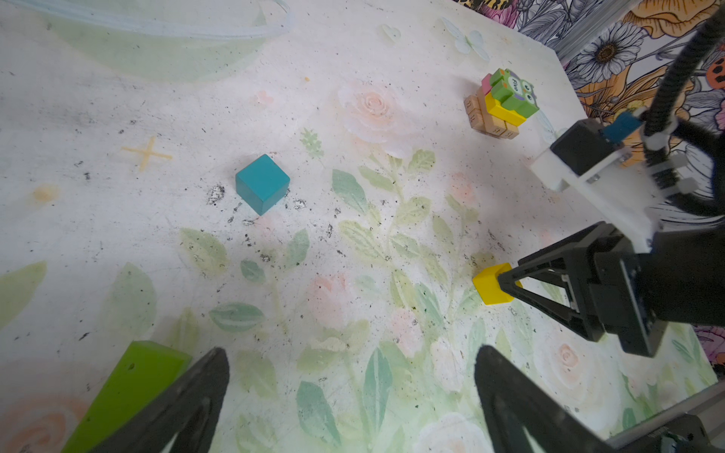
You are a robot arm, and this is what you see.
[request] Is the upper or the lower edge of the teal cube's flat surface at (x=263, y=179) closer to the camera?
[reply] The lower edge
